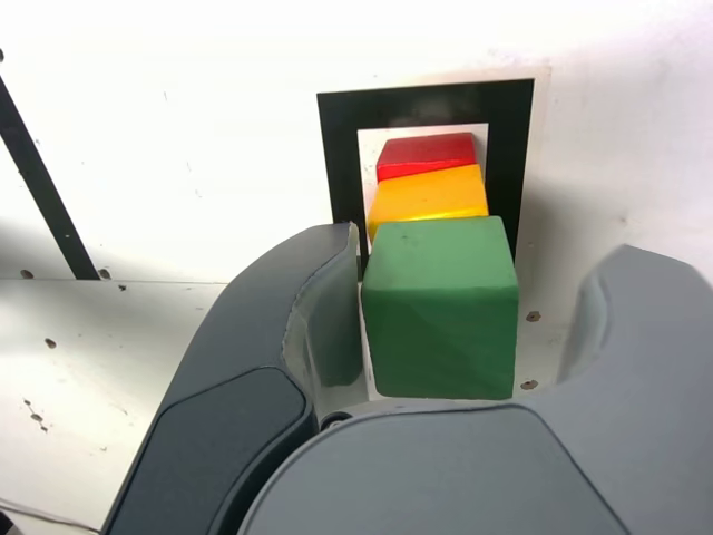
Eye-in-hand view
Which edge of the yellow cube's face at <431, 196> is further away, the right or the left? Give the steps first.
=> Normal (right, down, forward): x=-0.22, y=-0.80, z=-0.55
Result: left
